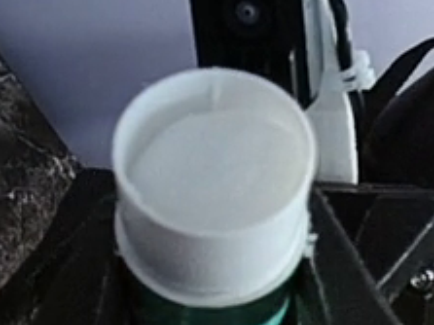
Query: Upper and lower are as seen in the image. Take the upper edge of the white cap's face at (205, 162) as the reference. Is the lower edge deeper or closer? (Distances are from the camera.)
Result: closer
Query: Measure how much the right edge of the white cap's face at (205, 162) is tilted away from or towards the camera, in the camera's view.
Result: 0 degrees
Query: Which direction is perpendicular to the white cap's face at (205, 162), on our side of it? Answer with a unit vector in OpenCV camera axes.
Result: (0.02, -0.33, -0.94)
